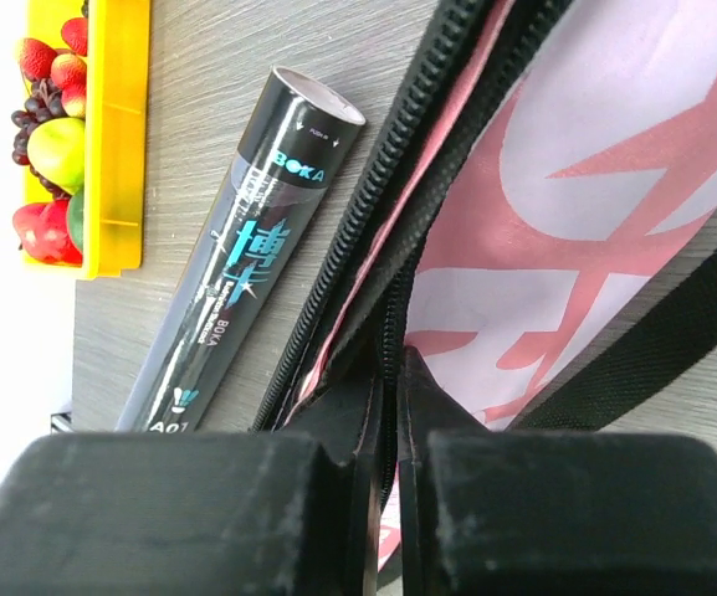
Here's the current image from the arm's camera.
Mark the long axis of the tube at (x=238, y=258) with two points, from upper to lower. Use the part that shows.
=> (x=321, y=84) and (x=153, y=441)
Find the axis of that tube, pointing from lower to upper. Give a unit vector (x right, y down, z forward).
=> (0.47, -0.74, -0.48)
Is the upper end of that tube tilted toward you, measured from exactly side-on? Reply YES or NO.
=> YES
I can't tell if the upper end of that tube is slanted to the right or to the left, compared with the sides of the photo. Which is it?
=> To the right.
